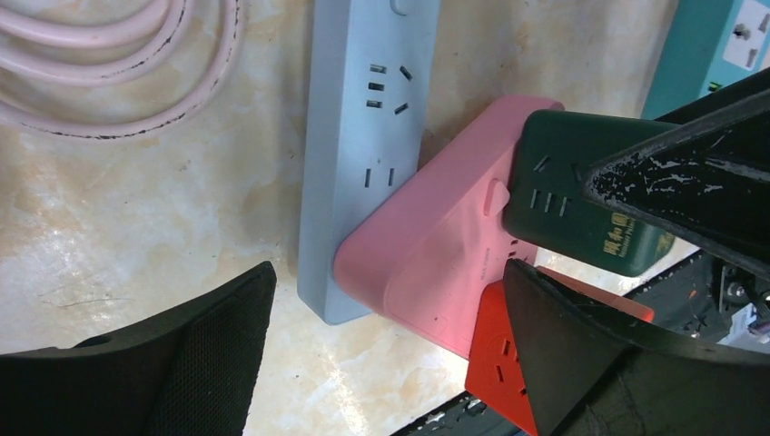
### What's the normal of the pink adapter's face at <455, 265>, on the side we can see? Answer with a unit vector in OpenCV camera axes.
(0.62, 0.25, -0.74)

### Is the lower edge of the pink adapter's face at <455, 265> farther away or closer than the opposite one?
farther away

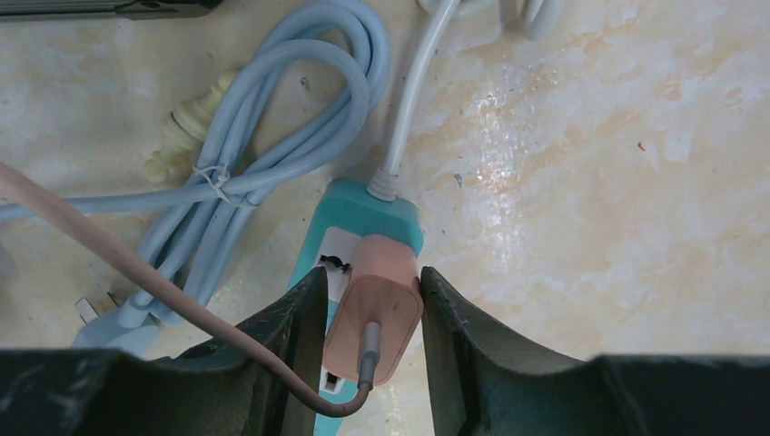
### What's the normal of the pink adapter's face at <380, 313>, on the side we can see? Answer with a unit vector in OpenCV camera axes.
(-0.04, 0.20, -0.98)

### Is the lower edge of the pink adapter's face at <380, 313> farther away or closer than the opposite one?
farther away

